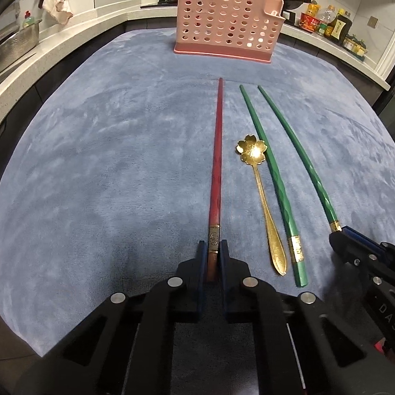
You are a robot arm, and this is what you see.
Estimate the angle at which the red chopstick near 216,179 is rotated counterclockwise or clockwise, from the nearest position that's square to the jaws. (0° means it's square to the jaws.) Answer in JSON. {"direction": "CW", "degrees": 4}
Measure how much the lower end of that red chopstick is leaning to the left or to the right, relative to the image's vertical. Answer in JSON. {"direction": "left", "degrees": 3}
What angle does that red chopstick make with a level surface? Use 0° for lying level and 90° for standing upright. 0 degrees.
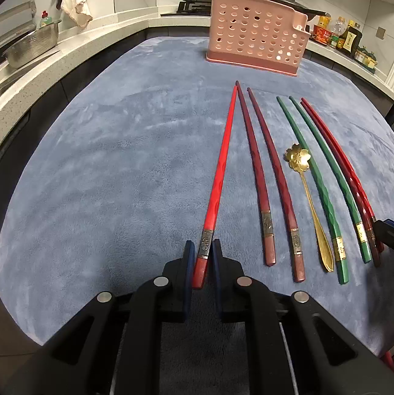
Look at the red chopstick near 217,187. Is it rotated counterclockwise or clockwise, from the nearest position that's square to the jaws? CW.
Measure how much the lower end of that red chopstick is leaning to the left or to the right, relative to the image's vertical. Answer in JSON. {"direction": "left", "degrees": 11}
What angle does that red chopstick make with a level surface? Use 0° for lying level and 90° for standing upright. 0 degrees.
